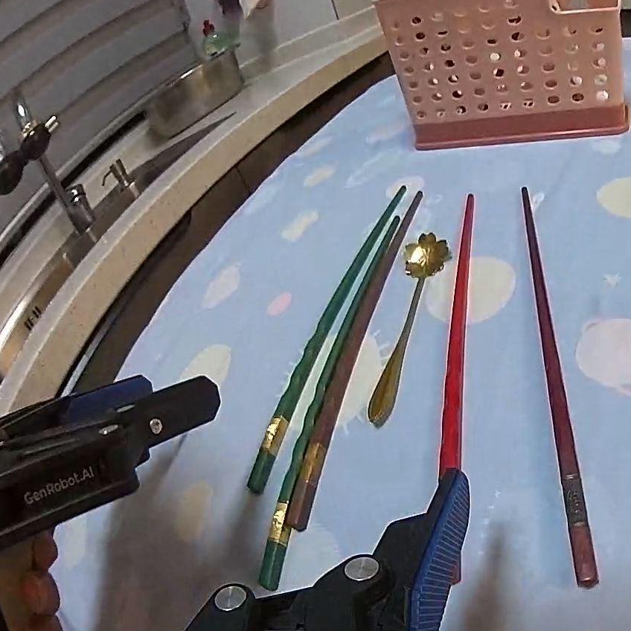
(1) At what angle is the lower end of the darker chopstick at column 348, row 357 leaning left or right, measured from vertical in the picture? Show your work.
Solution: Ends: lower column 296, row 529; upper column 420, row 191
Result: Left by 20°.
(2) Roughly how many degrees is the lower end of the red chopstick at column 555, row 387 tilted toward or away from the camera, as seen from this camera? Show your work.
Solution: Ends: lower column 588, row 587; upper column 523, row 187
Axis, upper to lower (right, down, forward): x=-0.21, y=0.71, z=-0.67
Result: Toward the camera by 44°.
